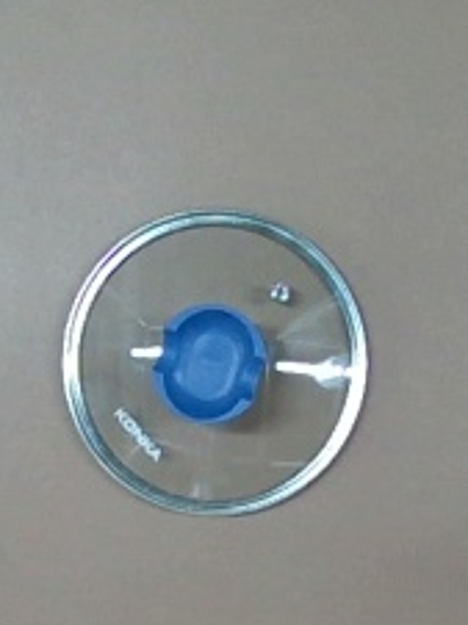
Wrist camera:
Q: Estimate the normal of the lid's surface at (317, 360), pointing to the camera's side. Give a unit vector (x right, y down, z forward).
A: x=0.00, y=-0.07, z=-1.00
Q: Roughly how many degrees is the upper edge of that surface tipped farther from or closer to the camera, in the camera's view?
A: 2° farther
